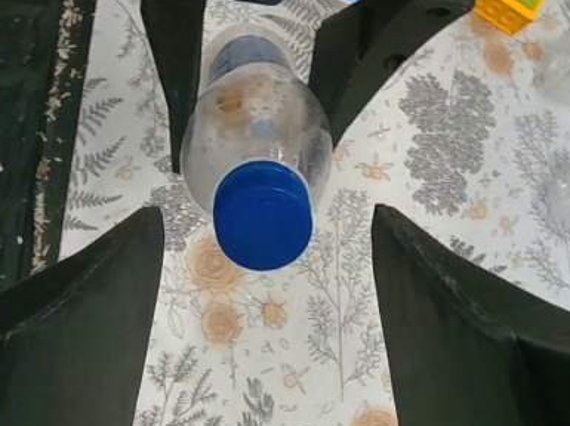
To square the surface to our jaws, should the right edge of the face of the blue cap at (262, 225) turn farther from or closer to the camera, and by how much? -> turn it closer to the camera by 4 degrees
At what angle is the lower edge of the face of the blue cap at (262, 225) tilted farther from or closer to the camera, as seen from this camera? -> farther by 28 degrees
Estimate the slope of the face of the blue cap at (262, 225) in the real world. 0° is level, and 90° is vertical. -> 35 degrees
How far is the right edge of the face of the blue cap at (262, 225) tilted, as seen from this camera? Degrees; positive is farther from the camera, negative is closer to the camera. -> 4
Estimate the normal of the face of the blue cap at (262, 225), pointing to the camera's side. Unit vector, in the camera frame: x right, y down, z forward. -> (0.09, 0.45, -0.89)
